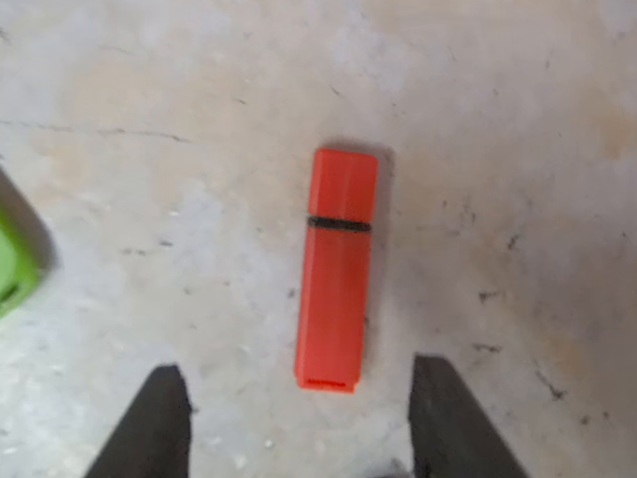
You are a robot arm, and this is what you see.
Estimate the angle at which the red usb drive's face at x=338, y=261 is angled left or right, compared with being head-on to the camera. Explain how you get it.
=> Normal (right, down, forward): (0.08, 0.14, -0.99)
Result: 6° right
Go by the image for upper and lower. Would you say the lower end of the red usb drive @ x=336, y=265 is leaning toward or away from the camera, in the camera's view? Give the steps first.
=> Ends: lower x=328, y=391; upper x=343, y=150
Axis, upper to lower (right, down, forward): (-0.08, 0.99, 0.14)
Result: away from the camera
